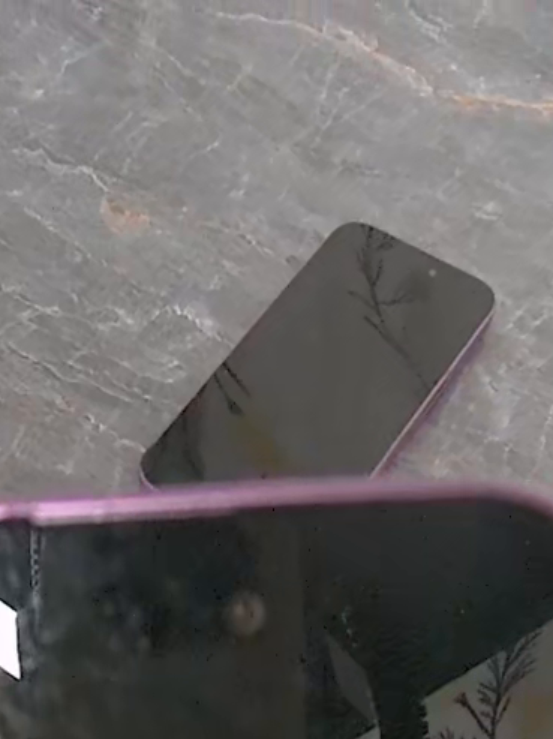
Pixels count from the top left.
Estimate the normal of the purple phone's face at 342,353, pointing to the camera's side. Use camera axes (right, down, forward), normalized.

[0.08, -0.72, -0.69]

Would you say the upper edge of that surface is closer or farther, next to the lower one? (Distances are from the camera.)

Farther.

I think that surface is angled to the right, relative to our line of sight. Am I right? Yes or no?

Yes.

